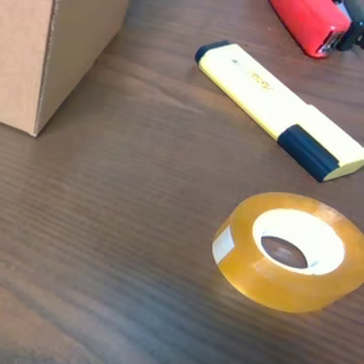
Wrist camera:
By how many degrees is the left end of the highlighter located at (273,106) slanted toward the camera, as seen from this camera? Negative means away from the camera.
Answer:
-28
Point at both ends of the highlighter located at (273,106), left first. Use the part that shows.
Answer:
(204,44) and (350,173)
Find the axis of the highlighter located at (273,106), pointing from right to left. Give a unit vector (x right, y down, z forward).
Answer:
x=-0.52, y=-0.73, z=0.44
